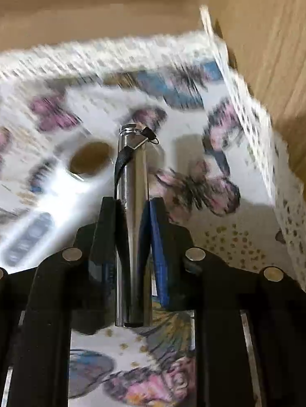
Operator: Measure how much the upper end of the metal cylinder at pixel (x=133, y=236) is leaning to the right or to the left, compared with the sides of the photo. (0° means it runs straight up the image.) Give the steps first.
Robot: Ends: upper (x=133, y=144); lower (x=133, y=327)
Result: 0°
